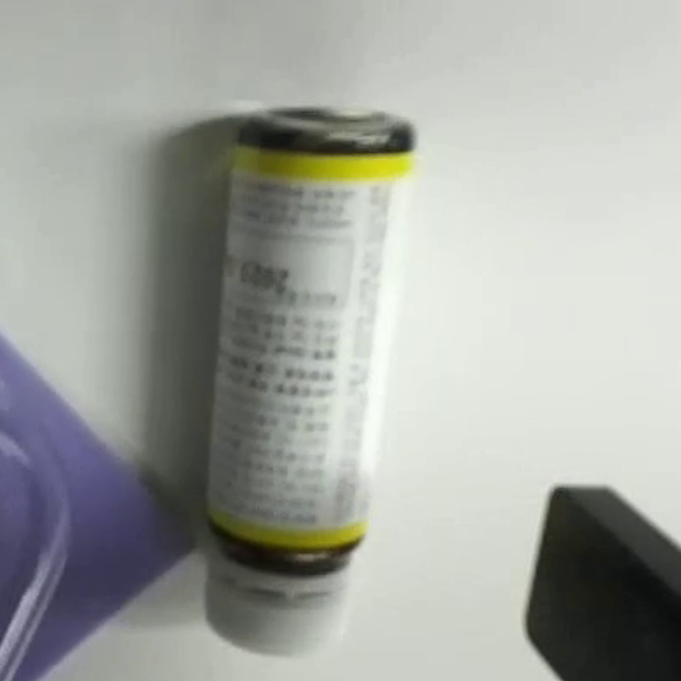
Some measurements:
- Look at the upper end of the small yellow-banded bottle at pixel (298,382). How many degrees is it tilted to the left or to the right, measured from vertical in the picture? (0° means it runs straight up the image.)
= right by 5 degrees
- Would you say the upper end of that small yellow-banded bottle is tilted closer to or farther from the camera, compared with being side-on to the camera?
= closer
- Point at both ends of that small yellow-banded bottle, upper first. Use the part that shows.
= (321,108) and (276,653)
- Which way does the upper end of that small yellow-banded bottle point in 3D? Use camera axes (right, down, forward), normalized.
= x=0.08, y=-0.96, z=-0.28
